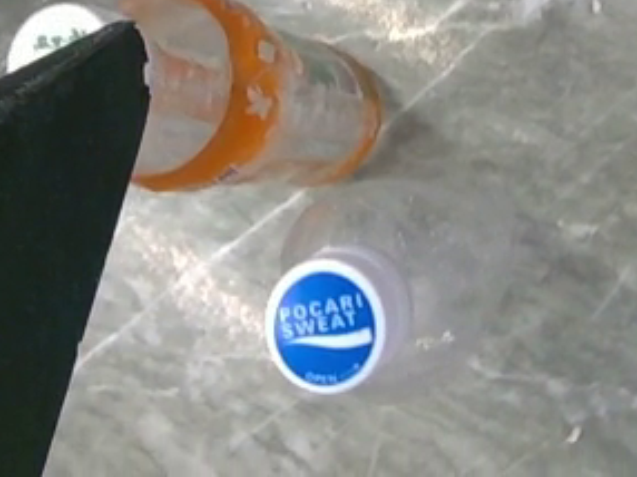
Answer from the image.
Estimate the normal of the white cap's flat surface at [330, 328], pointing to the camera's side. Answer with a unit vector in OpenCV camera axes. [-0.30, 0.06, -0.95]
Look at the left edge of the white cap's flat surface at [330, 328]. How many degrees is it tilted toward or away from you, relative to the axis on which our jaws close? Away by 10°
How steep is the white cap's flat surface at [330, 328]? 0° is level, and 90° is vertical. 0°
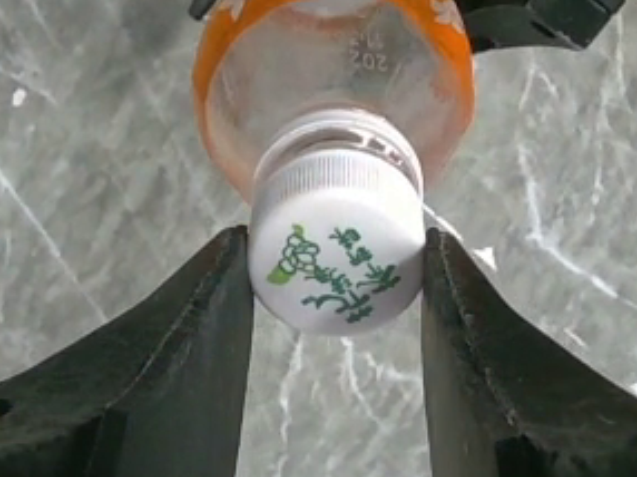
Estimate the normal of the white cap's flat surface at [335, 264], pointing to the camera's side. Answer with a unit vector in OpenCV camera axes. [-0.01, 0.52, -0.85]
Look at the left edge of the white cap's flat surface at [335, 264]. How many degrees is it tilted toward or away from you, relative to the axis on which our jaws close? Toward by 3°
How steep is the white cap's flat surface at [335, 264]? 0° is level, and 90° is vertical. 28°
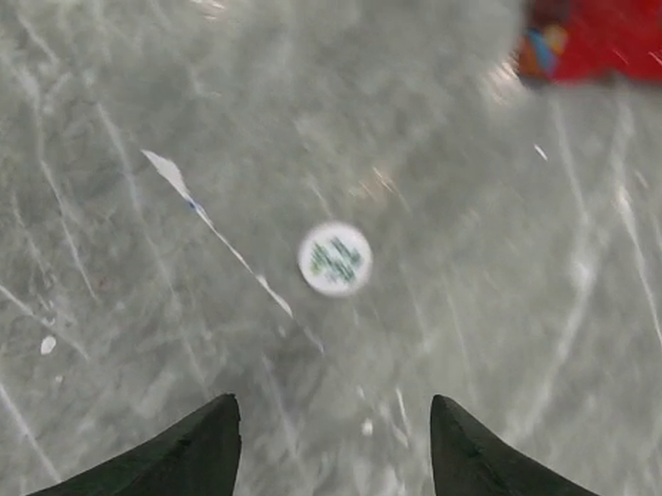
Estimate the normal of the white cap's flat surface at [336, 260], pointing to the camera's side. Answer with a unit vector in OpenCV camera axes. [0.11, 0.14, -0.98]
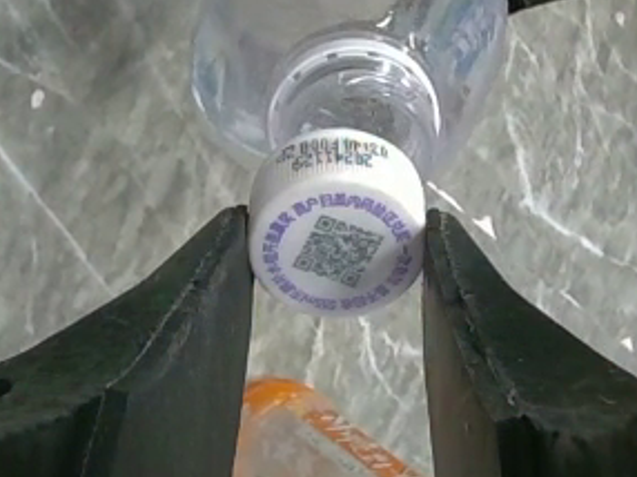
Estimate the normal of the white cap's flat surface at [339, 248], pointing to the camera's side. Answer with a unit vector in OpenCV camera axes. [-0.01, 0.63, -0.77]
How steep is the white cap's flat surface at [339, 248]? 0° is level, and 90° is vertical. 39°
